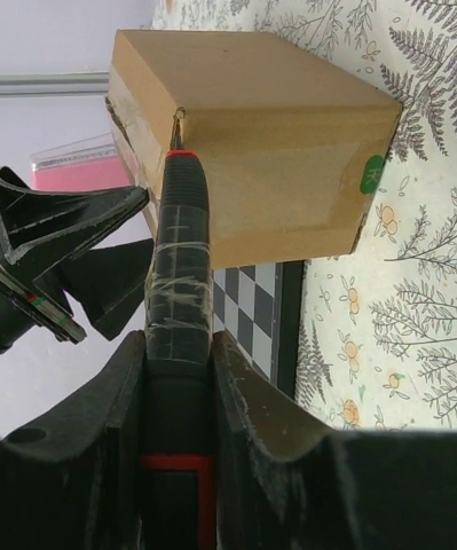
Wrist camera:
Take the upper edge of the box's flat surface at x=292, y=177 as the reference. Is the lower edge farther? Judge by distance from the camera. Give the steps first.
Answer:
Normal (right, down, forward): (0.32, 0.62, -0.72)
Result: Yes.
